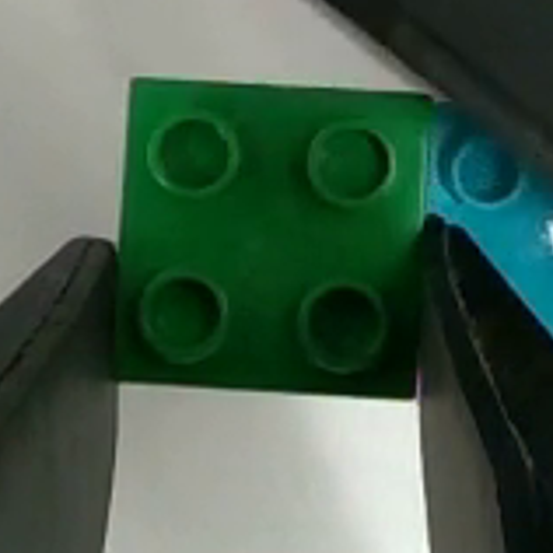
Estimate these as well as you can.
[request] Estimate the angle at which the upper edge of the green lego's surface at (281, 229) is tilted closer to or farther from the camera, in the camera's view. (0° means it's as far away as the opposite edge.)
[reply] 0°
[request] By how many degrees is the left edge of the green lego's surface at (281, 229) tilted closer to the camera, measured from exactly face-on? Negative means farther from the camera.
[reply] -2
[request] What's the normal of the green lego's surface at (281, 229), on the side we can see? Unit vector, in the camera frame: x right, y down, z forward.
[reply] x=-0.04, y=0.03, z=-1.00
